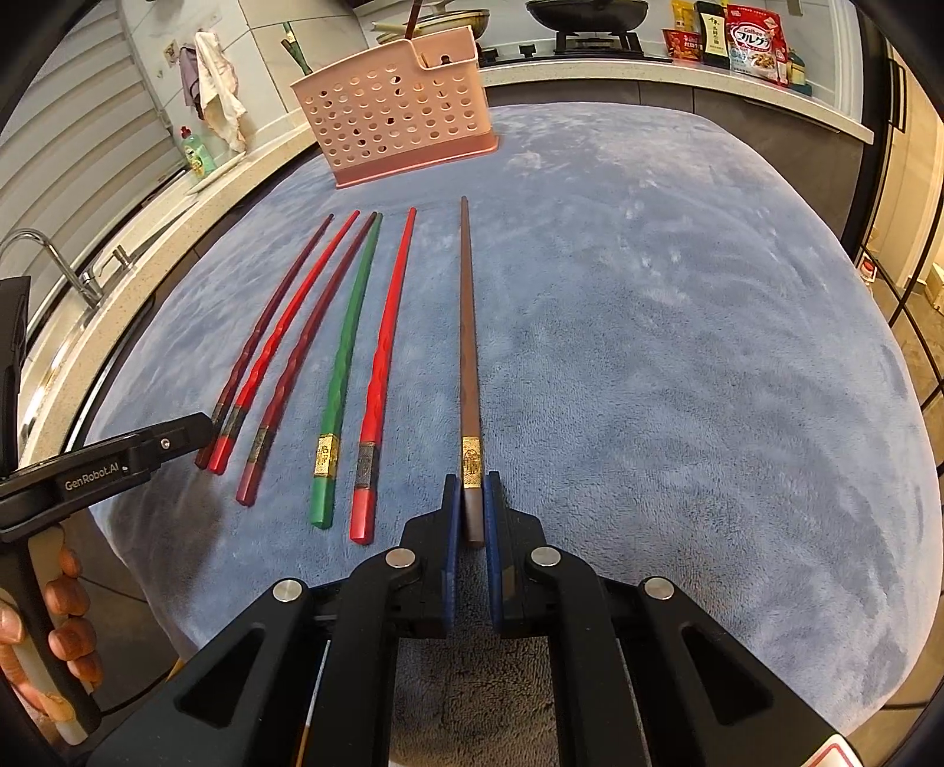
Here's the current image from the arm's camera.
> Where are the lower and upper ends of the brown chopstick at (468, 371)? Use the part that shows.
(474, 546) and (464, 197)
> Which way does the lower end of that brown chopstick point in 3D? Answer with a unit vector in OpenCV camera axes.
(0.03, 0.80, -0.61)
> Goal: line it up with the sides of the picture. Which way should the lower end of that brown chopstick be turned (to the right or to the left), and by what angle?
turn it 2 deg left
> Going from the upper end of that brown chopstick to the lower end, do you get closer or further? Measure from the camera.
closer
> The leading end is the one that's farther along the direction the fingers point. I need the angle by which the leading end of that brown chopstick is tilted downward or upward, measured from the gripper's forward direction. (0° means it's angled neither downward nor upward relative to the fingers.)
40 deg up
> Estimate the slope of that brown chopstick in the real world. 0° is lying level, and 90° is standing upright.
1 deg
